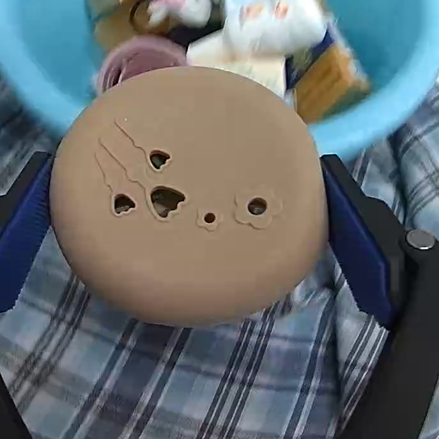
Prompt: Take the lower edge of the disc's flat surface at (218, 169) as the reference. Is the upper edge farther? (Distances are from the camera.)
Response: Yes

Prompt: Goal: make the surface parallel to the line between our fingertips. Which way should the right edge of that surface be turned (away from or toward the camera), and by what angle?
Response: Turn it away from the camera by 2°

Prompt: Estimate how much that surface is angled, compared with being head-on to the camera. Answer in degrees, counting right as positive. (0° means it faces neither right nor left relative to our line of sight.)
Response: 3

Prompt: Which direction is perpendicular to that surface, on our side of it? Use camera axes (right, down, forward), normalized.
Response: (0.06, -0.26, -0.96)

